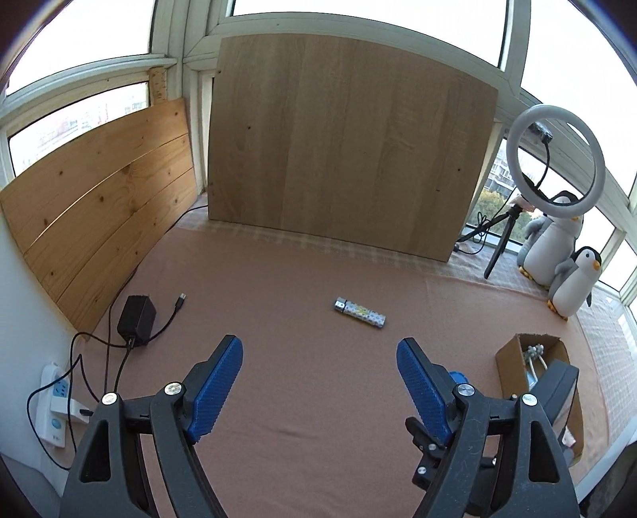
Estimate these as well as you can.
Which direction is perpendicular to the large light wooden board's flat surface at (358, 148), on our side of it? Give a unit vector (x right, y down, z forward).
(-0.11, 0.50, -0.86)
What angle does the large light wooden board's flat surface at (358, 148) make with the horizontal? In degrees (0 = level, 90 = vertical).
79 degrees
